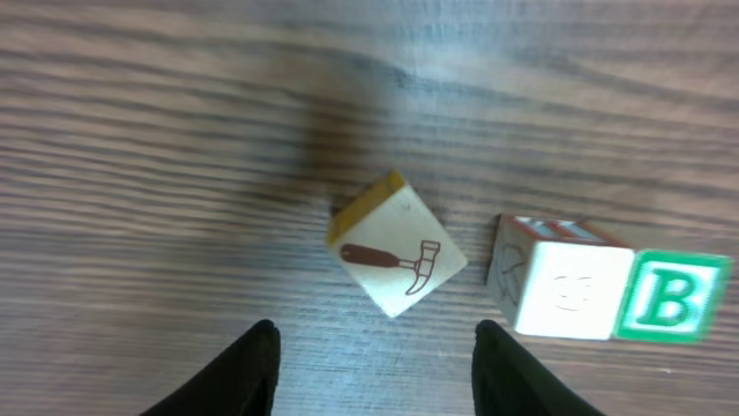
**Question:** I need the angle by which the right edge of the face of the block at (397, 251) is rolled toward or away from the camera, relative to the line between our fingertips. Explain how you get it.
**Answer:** Normal (right, down, forward): [0.05, 0.27, -0.96]
Line between the fingertips: [1.00, 0.01, 0.00]
Result: away from the camera by 3°

